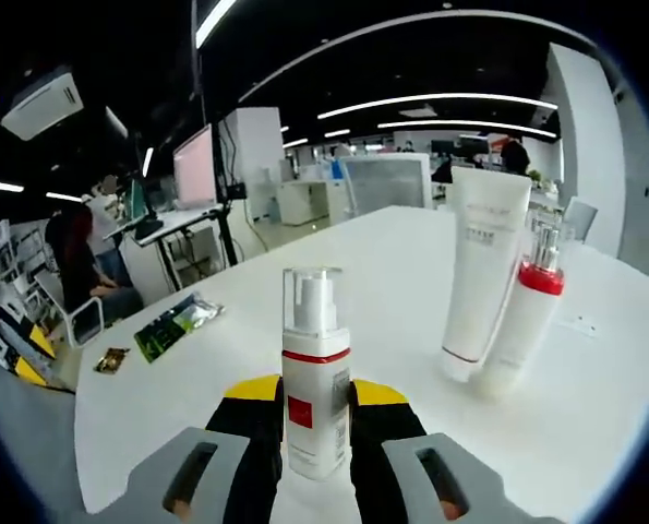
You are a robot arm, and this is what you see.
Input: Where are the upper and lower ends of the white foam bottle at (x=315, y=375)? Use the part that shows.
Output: (x=312, y=268) and (x=319, y=479)
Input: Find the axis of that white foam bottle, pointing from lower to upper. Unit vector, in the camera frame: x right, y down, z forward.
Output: [-0.04, -0.99, 0.11]
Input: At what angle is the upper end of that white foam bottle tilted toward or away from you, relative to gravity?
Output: 29 degrees away
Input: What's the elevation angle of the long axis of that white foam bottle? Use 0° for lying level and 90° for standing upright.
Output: 60 degrees
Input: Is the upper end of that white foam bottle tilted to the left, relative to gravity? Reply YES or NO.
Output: NO
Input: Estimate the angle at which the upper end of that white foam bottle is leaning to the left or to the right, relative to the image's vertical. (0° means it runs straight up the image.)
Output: 2 degrees left
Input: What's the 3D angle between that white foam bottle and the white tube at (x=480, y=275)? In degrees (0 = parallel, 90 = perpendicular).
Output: 25 degrees
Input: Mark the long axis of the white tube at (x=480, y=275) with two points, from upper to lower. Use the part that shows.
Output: (x=485, y=168) and (x=453, y=379)
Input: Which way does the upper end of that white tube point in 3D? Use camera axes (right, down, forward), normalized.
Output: [-0.10, -0.94, -0.32]
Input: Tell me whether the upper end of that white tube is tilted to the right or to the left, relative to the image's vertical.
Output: right
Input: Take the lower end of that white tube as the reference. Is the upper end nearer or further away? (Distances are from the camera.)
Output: nearer
